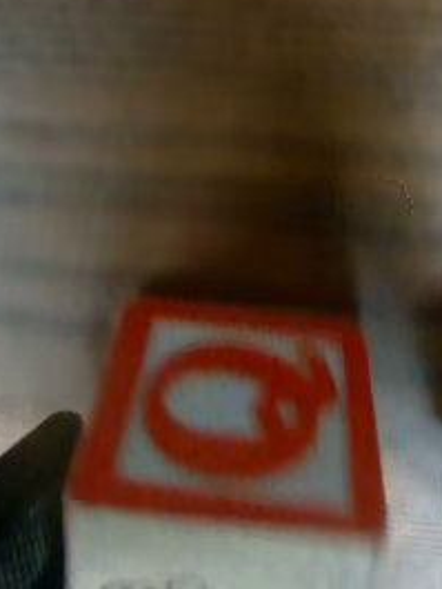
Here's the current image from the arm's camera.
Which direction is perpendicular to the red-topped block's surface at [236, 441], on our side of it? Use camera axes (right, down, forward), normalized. (0.05, -0.70, -0.71)
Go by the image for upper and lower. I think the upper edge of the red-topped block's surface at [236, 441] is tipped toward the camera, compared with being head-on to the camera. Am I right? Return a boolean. False
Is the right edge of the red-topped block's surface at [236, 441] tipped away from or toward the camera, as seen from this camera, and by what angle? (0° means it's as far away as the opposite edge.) Away from the camera by 4 degrees
